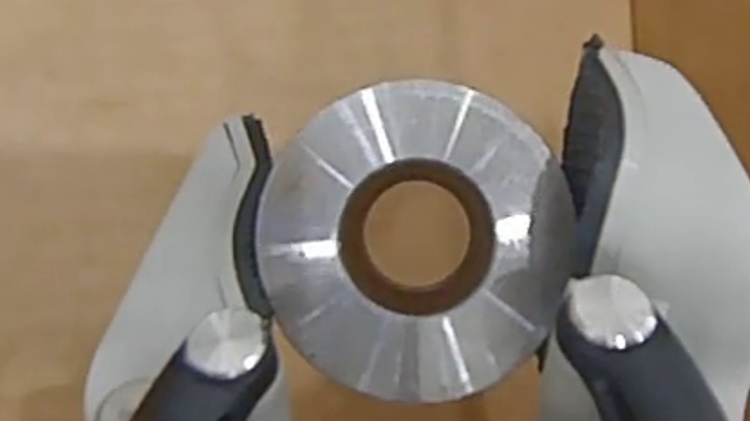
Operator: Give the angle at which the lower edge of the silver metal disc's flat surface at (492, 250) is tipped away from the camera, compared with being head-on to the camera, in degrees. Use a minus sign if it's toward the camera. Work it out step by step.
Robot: Normal (right, down, forward): [-0.02, -0.09, -1.00]
Result: -3
